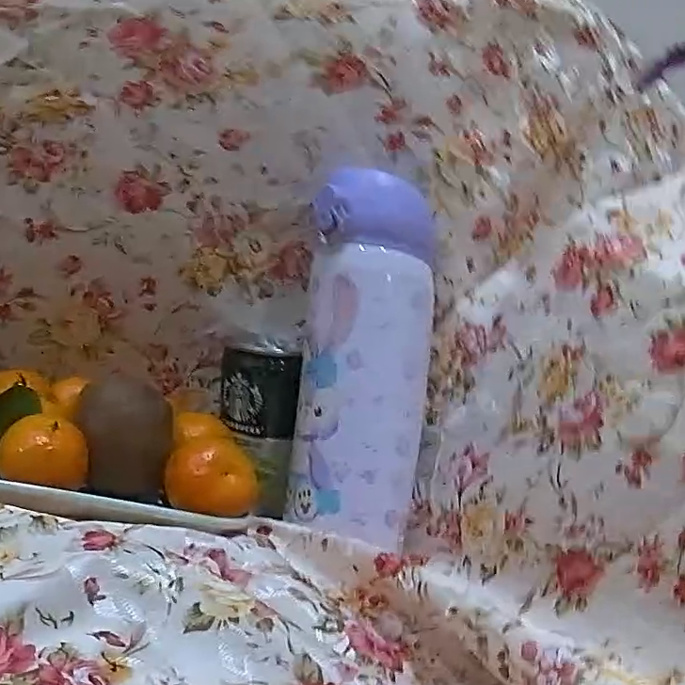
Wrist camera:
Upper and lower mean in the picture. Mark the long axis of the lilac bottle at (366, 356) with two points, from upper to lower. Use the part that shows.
(369, 168) and (346, 545)
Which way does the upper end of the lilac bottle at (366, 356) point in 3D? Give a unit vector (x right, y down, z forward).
(0.09, -0.99, 0.12)
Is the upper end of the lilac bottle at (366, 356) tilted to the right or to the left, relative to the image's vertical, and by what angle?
3° to the right
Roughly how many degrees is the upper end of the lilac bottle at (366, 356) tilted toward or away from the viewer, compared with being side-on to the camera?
7° away from the viewer
